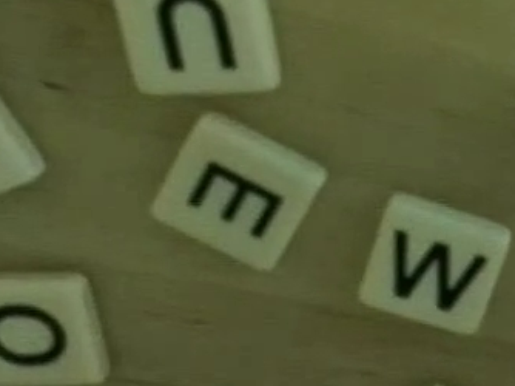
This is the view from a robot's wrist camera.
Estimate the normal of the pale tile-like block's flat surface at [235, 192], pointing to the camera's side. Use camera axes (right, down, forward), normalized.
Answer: (-0.31, 0.42, -0.85)
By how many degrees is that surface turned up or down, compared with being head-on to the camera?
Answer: 26° down
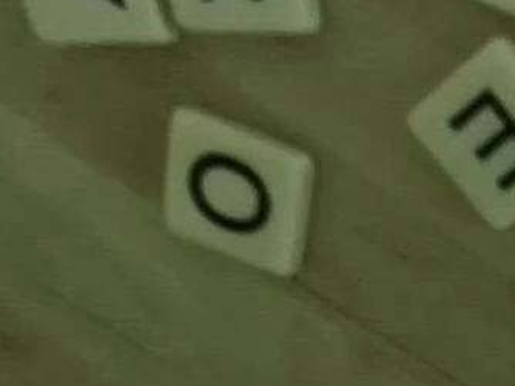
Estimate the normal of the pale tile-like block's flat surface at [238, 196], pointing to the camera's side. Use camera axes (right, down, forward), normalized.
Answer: (-0.56, 0.21, -0.80)
